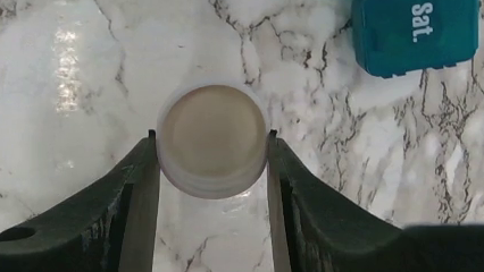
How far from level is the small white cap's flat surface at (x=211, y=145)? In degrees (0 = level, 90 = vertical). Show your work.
Normal (right, down, forward): (0.13, 0.30, -0.95)
Up: (0.08, 0.37, -0.92)
Result: 5°.
